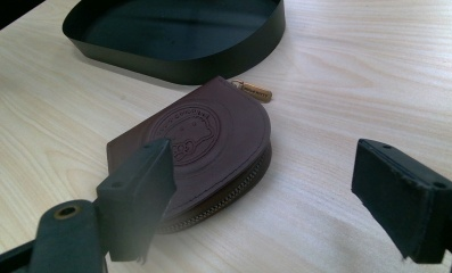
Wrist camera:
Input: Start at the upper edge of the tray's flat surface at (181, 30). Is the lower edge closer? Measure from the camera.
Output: yes
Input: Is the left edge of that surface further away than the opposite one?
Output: yes
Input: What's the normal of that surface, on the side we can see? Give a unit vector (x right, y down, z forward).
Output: [-0.30, -0.54, -0.79]
